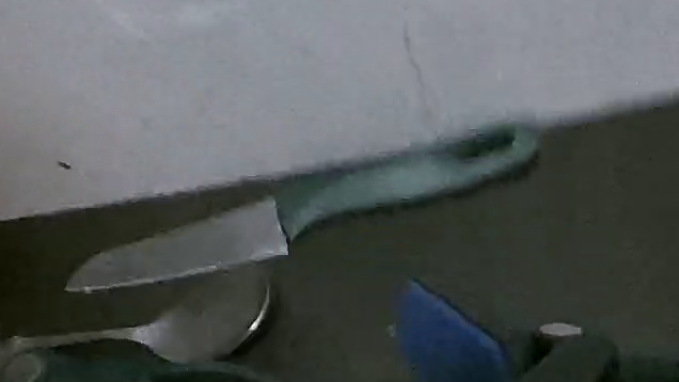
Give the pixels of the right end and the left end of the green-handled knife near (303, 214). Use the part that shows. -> (536, 132) and (66, 286)
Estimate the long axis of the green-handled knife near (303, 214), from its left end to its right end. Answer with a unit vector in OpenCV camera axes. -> [0.94, -0.31, -0.12]
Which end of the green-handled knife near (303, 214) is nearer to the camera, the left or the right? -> the right end
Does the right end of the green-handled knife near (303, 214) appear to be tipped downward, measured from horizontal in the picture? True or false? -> false
